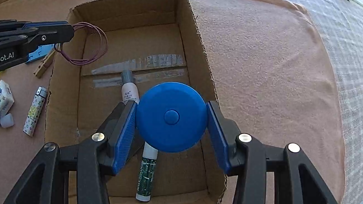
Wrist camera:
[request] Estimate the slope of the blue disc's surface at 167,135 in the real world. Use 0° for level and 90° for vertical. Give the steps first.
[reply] Normal (right, down, forward): x=0.01, y=-0.06, z=-1.00
Up: x=0.05, y=-0.29, z=-0.96
Result: 14°.
